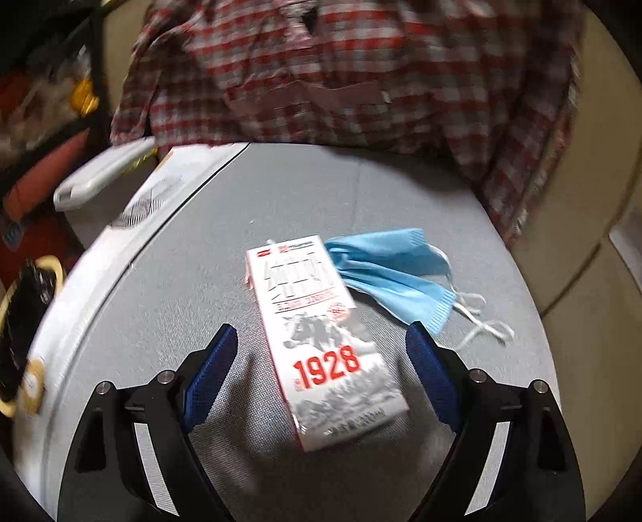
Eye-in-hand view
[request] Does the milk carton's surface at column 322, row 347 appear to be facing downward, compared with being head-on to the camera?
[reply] no
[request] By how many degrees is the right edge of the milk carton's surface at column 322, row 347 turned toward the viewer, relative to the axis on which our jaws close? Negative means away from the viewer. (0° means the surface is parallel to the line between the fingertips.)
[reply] -2
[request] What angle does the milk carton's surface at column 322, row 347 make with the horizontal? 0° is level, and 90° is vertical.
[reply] 1 degree
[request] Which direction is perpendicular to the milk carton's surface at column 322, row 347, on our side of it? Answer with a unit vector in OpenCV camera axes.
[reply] [0.05, -0.68, -0.73]
